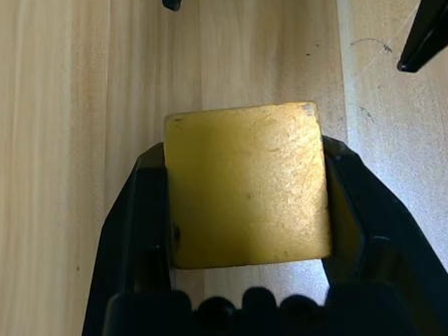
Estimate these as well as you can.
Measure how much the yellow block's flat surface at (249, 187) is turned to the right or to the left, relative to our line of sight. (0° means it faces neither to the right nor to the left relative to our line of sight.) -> To the right by 5°.
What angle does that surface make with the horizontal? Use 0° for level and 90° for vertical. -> 5°.
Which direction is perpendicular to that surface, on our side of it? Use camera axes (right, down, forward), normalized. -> (0.02, -0.03, -1.00)
